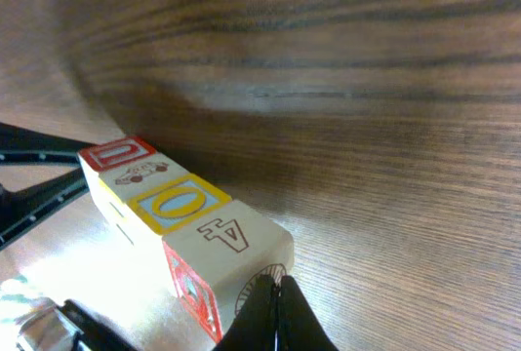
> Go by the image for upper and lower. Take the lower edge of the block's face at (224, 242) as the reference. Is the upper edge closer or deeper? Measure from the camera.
Deeper
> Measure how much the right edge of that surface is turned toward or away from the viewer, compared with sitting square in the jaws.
Toward by 2 deg
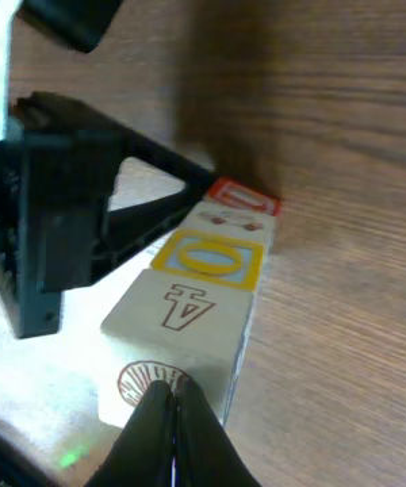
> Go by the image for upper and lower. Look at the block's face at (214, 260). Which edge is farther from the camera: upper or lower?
Upper
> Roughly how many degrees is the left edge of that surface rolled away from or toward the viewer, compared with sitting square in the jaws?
Toward by 5 deg
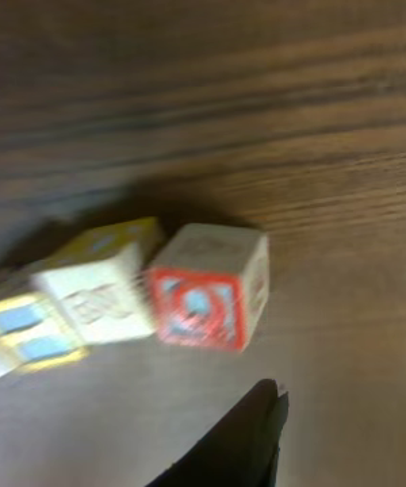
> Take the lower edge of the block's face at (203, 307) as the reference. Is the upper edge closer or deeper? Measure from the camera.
Closer
